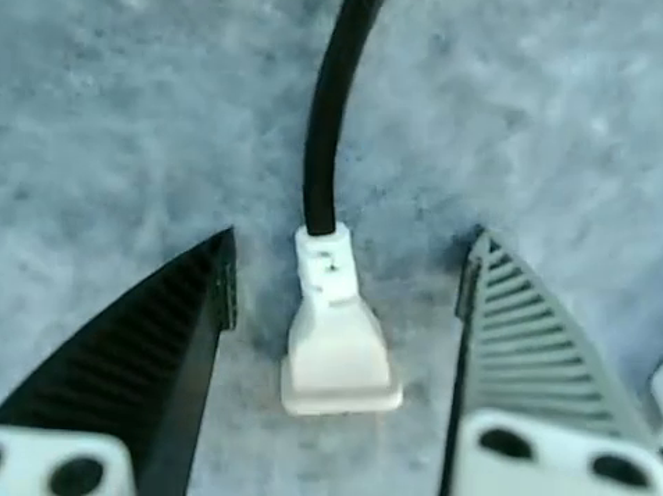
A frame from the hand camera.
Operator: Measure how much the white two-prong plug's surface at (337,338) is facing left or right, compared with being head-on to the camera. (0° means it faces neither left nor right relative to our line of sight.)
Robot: Right by 6°
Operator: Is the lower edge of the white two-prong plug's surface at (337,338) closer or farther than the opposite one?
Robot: Farther
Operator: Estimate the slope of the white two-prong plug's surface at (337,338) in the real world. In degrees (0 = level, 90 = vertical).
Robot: 5°
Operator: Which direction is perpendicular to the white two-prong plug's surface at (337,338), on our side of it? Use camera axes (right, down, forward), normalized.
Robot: x=0.07, y=0.53, z=-0.85
